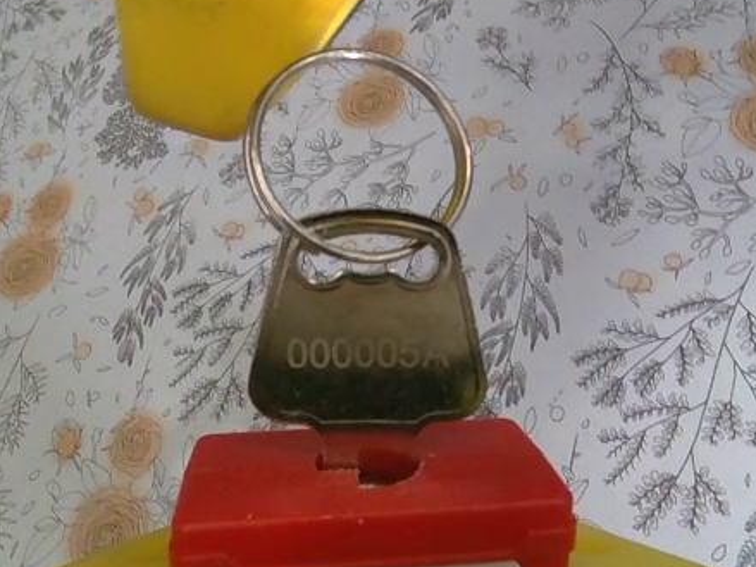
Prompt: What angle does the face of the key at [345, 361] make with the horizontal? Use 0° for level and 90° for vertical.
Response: 25 deg.

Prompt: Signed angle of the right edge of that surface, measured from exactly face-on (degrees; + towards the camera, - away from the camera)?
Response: 5

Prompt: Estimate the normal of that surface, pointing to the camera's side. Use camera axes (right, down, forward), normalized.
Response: [-0.05, -0.10, -0.99]

